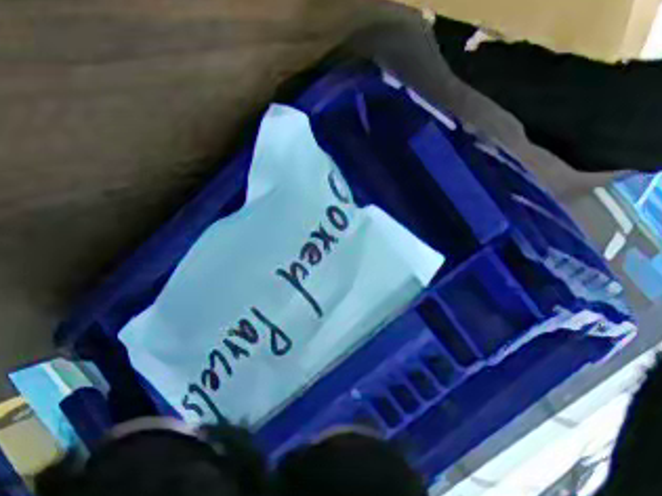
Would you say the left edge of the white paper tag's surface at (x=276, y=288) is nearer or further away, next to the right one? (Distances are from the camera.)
further away
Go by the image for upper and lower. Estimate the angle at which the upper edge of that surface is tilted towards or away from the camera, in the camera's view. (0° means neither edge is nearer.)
7 deg towards the camera
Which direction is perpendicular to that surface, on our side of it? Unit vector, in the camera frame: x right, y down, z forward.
[-0.34, 0.08, -0.94]
